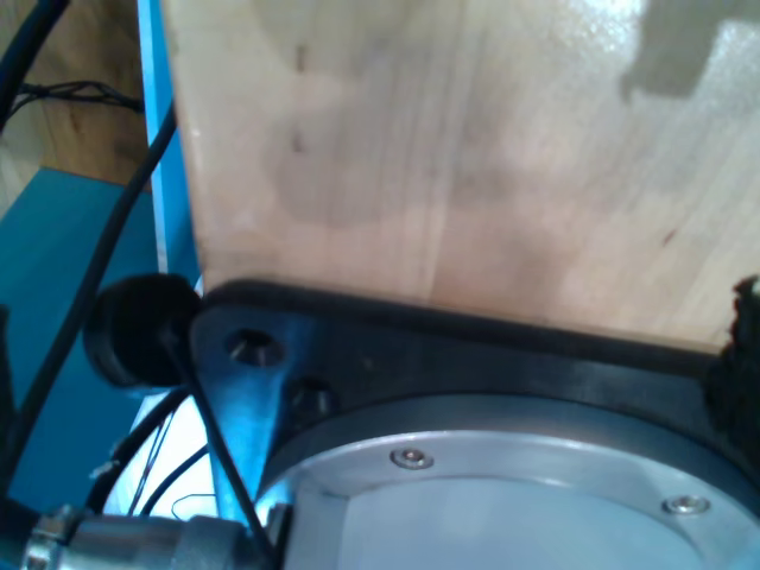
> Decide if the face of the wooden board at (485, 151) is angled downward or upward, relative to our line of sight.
downward
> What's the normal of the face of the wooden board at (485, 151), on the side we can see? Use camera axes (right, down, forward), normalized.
x=-0.14, y=0.70, z=-0.70
